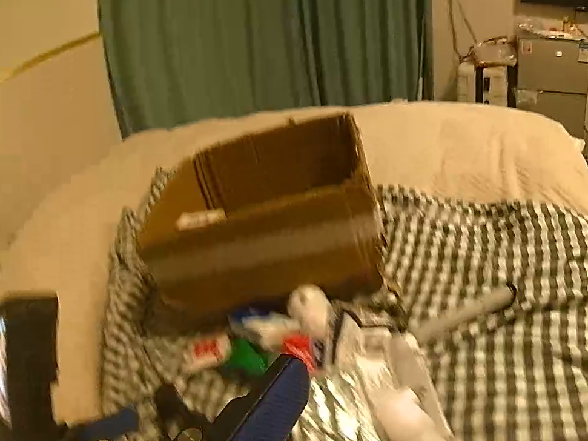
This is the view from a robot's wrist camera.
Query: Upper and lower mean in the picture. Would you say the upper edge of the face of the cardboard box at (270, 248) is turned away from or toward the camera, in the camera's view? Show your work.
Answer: Normal (right, down, forward): (-0.02, 0.51, -0.86)
Result: Toward
